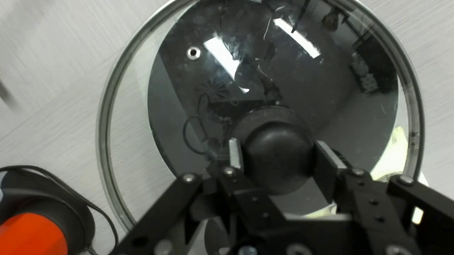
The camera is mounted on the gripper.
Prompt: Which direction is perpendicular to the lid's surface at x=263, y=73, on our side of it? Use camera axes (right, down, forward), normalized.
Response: (0.02, 0.11, -0.99)

